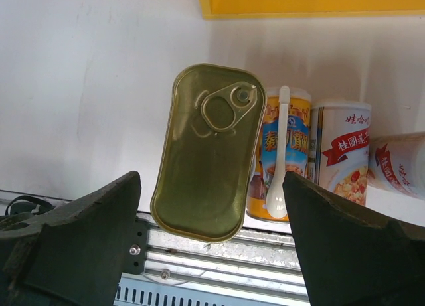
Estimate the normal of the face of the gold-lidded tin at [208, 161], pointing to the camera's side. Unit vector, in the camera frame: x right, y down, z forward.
[-0.11, 0.01, -0.99]

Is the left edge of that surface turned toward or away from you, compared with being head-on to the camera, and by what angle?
7 deg away from me

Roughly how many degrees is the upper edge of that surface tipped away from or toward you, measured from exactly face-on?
3 deg toward me

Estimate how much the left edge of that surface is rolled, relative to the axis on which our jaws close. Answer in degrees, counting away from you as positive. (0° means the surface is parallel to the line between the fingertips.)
6

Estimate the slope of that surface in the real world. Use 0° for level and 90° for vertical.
1 deg

